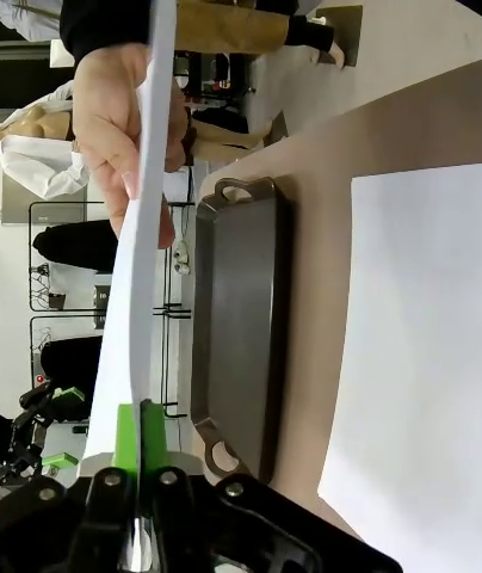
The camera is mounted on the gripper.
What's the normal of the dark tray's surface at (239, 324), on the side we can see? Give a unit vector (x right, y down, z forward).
x=-0.92, y=0.00, z=-0.39
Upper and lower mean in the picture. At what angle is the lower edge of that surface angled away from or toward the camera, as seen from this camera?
Away by 4°
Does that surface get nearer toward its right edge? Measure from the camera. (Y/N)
Y
